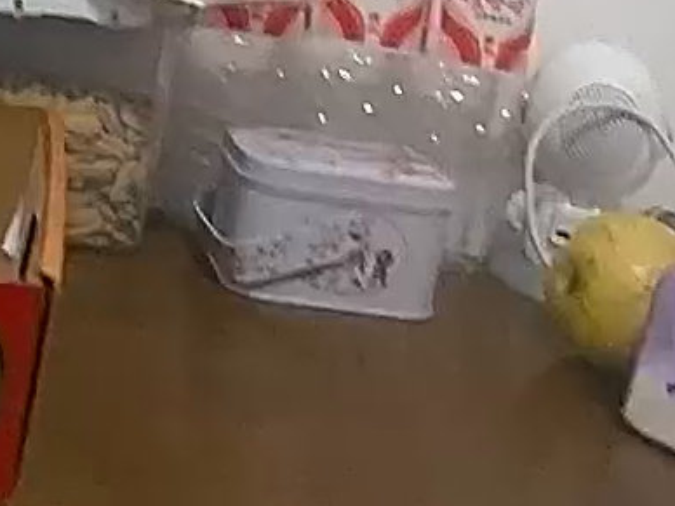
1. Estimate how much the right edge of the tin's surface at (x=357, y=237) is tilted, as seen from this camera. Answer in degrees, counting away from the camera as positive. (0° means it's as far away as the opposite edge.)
18
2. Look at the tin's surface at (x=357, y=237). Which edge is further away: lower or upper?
the lower edge
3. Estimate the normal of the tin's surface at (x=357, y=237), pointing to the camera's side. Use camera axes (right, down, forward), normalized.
x=0.28, y=0.28, z=-0.92
